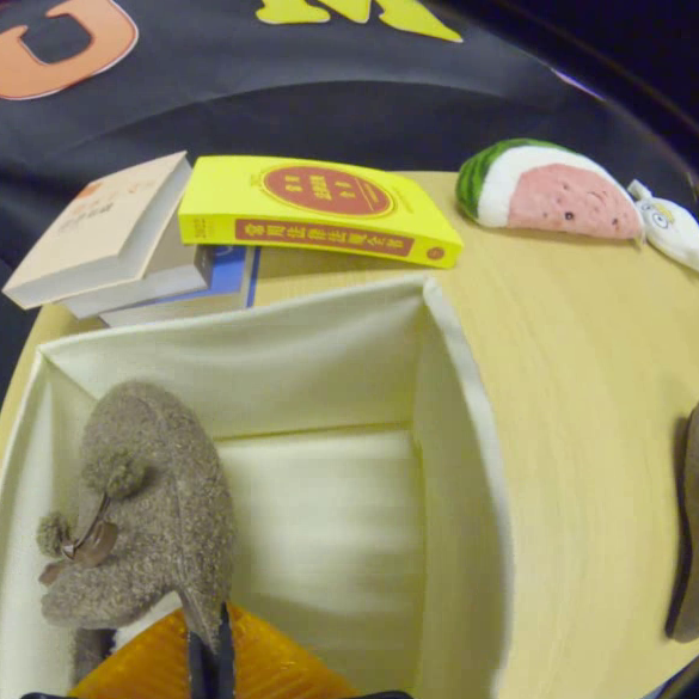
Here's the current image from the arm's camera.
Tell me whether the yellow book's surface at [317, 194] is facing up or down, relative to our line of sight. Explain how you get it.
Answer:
Normal (right, down, forward): [0.26, -0.57, -0.78]
Result: Up
